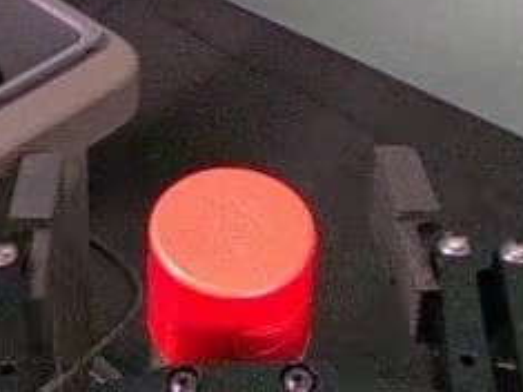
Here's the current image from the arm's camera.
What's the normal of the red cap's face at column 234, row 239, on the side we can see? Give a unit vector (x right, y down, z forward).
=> x=0.07, y=-0.64, z=-0.77
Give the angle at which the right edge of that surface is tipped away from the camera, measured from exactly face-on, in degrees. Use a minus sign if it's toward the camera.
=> 4
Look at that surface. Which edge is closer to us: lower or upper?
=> lower
